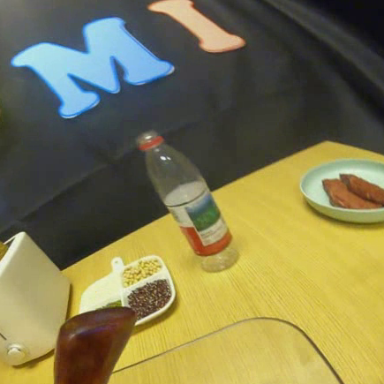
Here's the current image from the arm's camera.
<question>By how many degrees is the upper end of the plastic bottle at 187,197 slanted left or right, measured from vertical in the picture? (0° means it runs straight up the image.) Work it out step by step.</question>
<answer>Ends: upper 143,134; lower 224,264
Result: left by 32°</answer>
